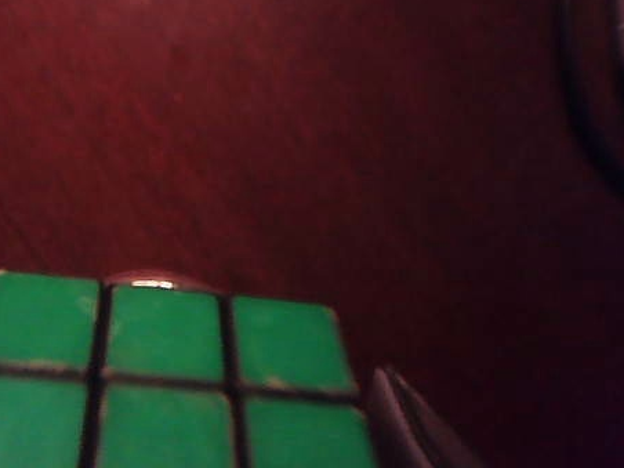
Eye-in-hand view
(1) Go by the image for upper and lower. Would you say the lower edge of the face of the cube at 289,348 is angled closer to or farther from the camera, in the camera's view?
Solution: closer
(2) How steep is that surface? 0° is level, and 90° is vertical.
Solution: 50 degrees
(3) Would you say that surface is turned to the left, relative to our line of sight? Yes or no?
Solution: no
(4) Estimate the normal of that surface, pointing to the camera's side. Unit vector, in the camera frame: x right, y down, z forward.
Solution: [0.27, -0.76, -0.59]
